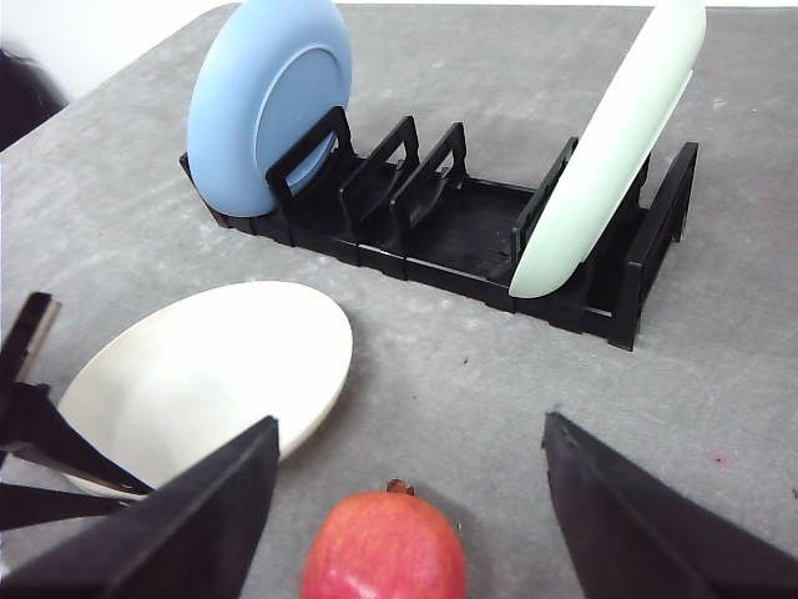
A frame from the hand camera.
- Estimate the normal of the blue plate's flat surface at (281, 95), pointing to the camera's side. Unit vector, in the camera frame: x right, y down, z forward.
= (0.85, 0.47, -0.25)
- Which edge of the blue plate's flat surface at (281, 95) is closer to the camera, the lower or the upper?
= upper
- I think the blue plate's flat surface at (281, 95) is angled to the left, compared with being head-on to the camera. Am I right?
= no
